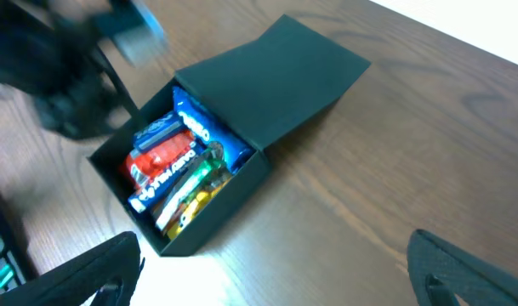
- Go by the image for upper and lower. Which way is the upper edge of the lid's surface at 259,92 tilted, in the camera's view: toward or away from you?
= away
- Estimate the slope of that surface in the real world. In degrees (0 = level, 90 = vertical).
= 26°
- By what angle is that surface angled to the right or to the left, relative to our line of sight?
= right by 10°
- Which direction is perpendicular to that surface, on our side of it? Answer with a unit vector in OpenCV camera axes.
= [0.10, -0.63, -0.77]
